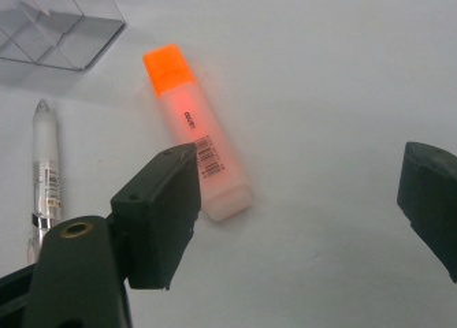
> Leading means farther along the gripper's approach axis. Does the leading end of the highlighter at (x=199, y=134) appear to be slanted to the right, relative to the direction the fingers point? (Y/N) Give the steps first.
Ends: upper (x=155, y=50); lower (x=238, y=211)
Axis, lower to upper (right, down, forward): (-0.40, -0.74, 0.54)
Fingers: (0.15, -0.31, 0.94)
Result: N
